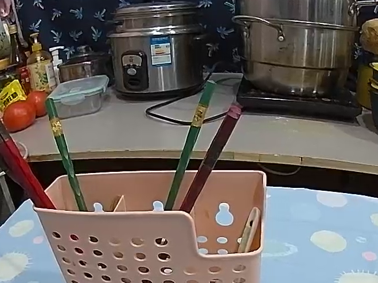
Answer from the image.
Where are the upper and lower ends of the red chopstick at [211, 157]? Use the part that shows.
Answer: [239, 104] and [184, 211]
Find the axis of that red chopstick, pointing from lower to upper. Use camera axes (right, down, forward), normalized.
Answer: [0.37, -0.83, -0.43]
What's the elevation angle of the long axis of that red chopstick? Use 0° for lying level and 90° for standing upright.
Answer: 63 degrees
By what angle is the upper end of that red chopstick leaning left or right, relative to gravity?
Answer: Right by 26 degrees
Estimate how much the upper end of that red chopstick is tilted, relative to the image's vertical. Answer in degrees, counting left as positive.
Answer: -27
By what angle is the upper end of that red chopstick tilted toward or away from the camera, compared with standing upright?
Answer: Toward the camera by 6 degrees
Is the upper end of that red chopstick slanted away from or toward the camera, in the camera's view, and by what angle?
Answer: Toward the camera by 27 degrees
